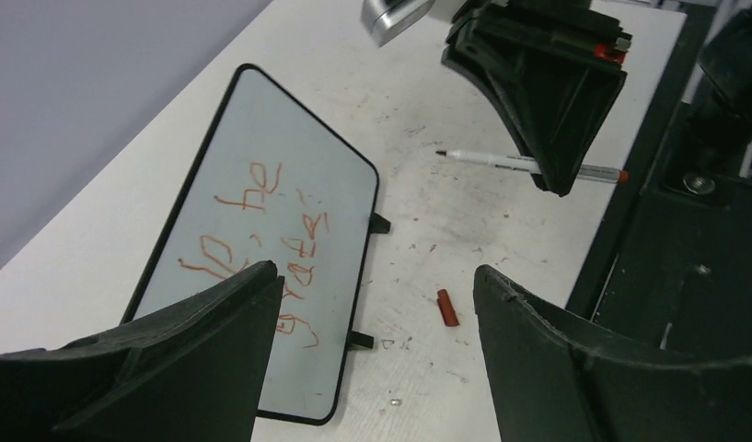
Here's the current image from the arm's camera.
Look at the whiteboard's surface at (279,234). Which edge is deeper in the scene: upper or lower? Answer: upper
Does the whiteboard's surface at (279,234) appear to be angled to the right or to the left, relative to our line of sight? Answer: right
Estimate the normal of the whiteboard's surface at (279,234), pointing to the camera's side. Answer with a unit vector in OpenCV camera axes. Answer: [0.77, -0.17, -0.62]
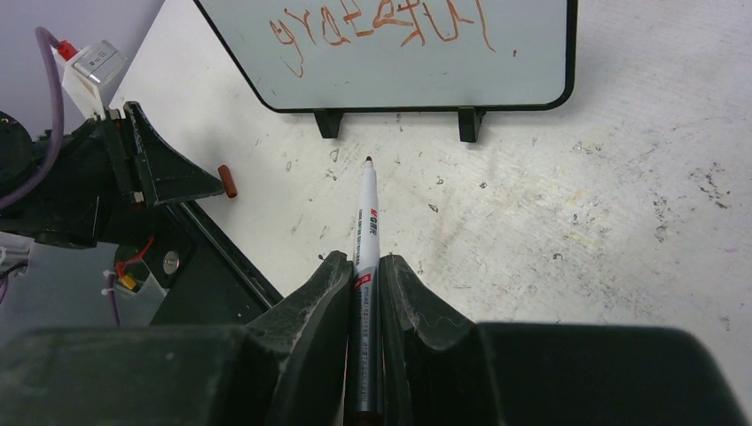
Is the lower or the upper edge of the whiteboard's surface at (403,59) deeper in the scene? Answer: lower
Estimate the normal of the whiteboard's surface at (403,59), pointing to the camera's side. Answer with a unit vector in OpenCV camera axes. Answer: [-0.40, 0.78, -0.49]
